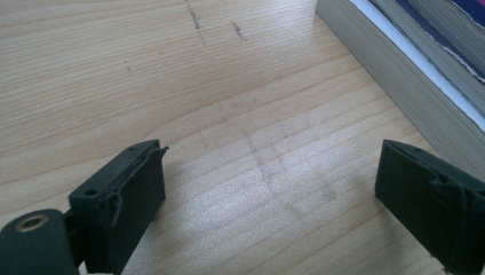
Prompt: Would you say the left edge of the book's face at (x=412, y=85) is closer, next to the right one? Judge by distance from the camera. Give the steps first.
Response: Normal (right, down, forward): [-0.91, 0.35, -0.22]
Result: no

